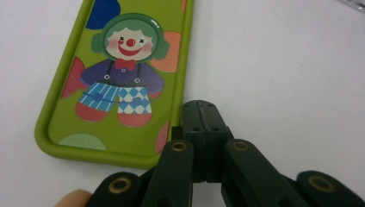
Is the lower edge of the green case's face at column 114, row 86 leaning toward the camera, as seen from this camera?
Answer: Yes
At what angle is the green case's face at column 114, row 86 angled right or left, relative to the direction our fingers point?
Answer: Right by 2°
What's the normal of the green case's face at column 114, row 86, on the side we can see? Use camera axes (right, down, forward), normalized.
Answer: (0.02, -0.32, -0.95)
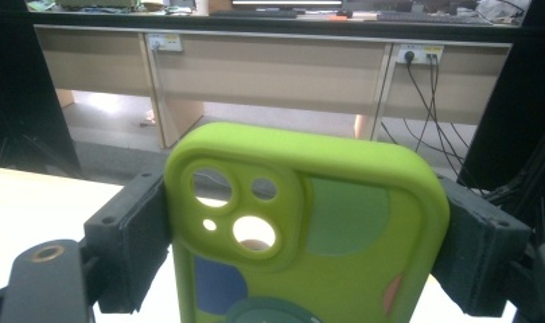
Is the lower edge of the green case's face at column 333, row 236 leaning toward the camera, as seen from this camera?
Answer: No
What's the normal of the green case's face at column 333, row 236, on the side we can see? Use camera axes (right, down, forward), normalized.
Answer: (-0.14, 0.32, -0.94)
